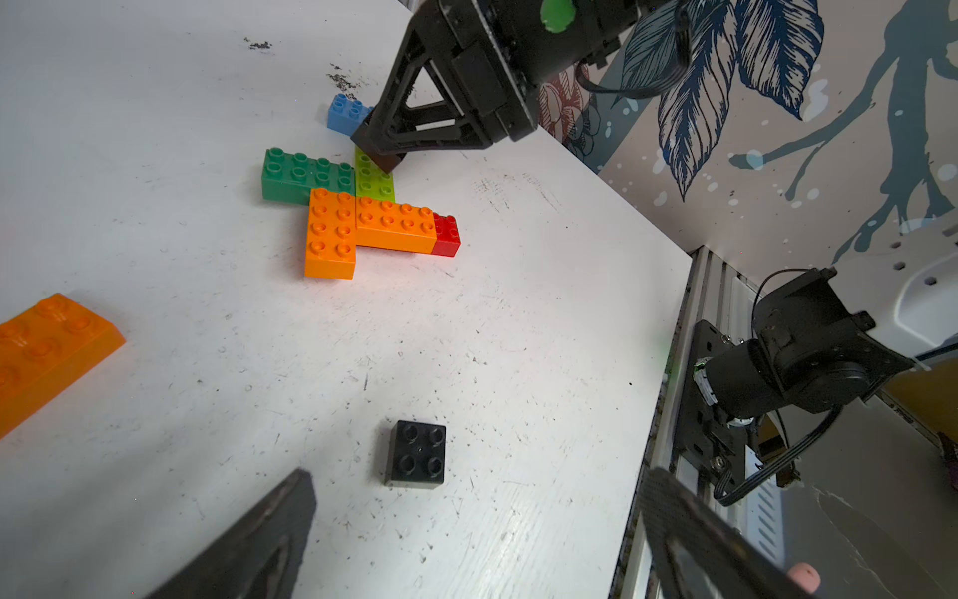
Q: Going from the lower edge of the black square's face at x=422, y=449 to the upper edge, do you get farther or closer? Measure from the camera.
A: Farther
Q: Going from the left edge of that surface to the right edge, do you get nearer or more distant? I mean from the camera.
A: More distant
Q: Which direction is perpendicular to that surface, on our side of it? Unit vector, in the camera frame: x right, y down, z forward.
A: (0.36, -0.52, -0.78)
